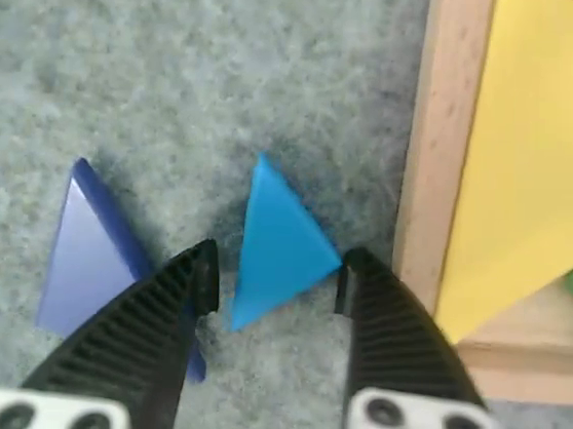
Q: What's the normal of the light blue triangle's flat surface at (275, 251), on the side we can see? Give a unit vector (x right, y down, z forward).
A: (-0.03, 0.34, -0.94)
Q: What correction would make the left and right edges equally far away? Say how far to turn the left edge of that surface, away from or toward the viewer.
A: Turn it 3° toward the viewer
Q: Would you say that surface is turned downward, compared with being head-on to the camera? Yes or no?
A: Yes
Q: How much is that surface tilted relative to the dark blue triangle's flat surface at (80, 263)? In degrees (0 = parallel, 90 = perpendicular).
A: 5°
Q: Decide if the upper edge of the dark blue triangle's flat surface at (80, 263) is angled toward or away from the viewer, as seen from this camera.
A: Toward
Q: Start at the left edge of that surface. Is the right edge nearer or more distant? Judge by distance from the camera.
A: Nearer
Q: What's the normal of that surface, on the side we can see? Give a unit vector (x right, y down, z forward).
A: (-0.11, 0.35, -0.93)
